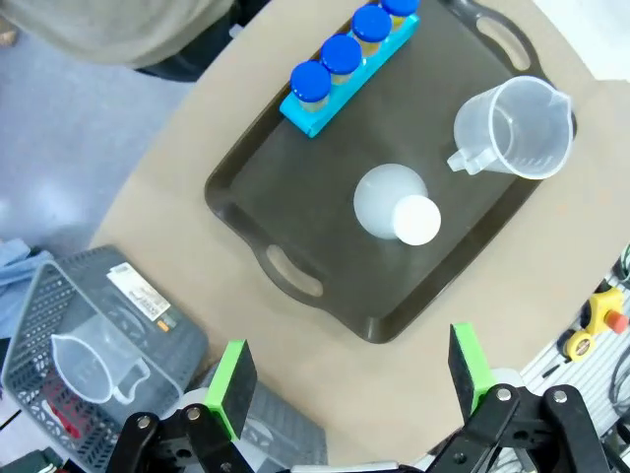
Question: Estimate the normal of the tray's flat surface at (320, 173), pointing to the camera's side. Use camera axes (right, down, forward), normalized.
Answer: [-0.06, 0.21, -0.98]

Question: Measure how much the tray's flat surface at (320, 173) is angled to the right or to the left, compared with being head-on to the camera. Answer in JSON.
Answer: {"direction": "left", "degrees": 3}

